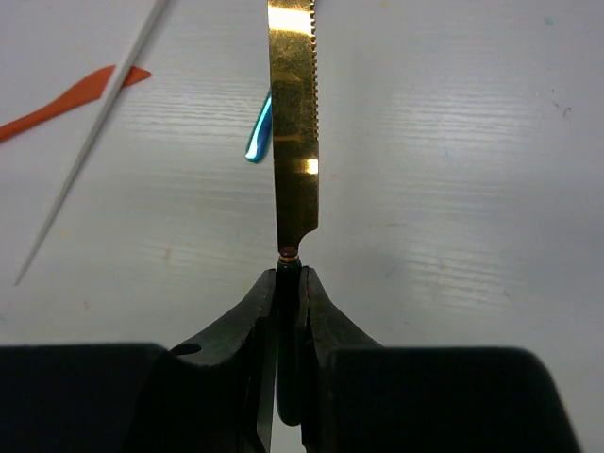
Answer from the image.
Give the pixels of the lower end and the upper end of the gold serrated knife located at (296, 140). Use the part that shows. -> (299, 261) and (292, 0)
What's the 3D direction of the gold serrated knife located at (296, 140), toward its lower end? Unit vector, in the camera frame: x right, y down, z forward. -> x=0.02, y=0.89, z=0.46
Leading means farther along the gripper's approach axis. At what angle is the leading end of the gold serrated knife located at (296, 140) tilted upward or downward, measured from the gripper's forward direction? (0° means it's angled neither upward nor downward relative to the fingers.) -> 68° up
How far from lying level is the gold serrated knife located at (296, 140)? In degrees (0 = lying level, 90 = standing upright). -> 17°
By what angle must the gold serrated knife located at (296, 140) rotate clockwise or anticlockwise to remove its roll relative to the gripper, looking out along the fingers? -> 0°
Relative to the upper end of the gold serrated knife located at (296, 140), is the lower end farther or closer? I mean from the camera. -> farther
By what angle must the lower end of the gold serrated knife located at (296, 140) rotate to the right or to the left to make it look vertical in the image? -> turn it 2° left
